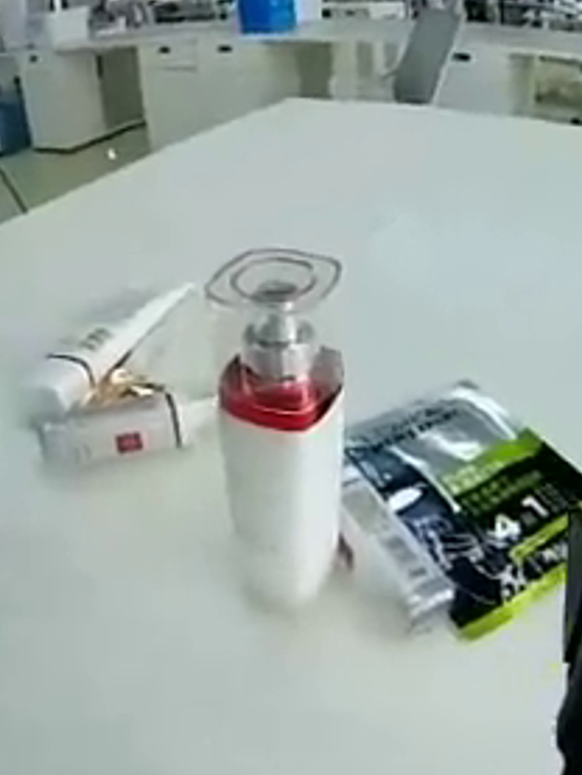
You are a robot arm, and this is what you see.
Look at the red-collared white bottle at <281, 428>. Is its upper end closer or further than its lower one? Closer.
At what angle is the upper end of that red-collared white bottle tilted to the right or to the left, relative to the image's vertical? Left by 2°.
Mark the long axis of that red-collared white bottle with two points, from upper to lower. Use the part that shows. <274, 250> and <284, 606>
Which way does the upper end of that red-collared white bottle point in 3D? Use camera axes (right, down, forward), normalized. [-0.02, -0.85, -0.53]
